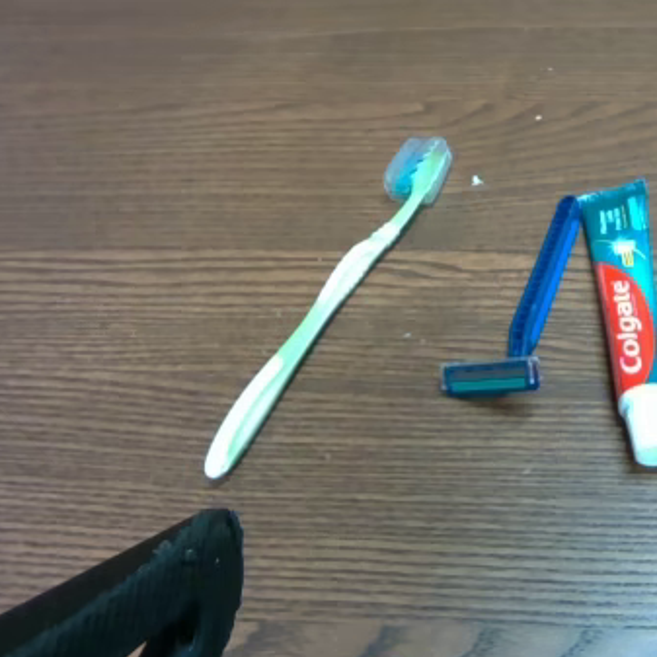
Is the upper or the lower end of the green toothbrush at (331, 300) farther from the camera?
Upper.

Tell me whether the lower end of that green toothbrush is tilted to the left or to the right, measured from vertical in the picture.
Left.

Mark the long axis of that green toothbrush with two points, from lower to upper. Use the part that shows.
(202, 474) and (448, 143)

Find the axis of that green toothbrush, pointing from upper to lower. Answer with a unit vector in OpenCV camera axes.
[-0.52, 0.76, -0.39]

